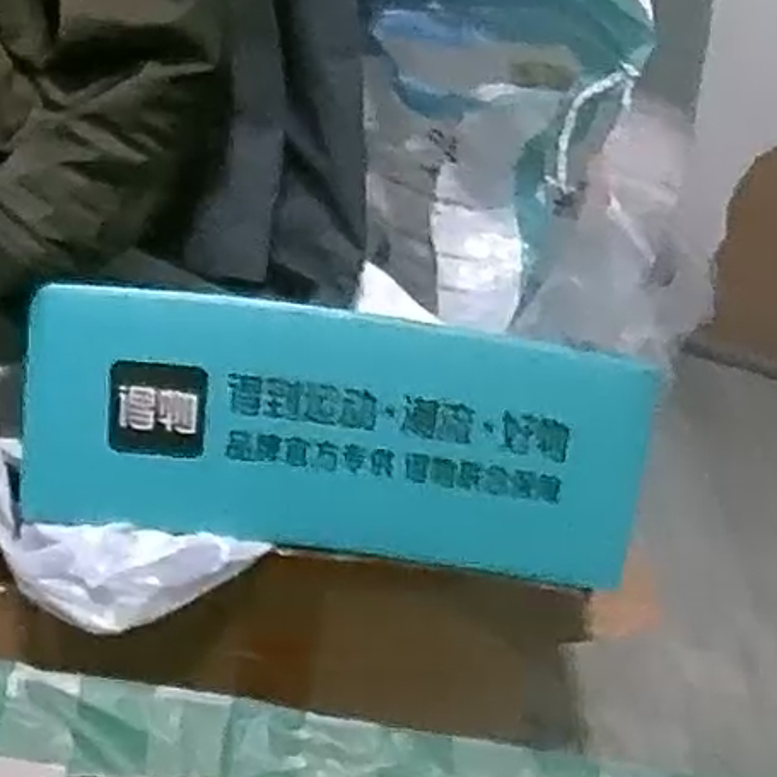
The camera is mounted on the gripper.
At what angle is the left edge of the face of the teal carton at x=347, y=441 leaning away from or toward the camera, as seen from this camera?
4° toward
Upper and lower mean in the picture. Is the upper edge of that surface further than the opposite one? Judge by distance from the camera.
no
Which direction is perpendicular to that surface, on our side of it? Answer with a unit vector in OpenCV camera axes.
x=0.11, y=0.18, z=-0.98
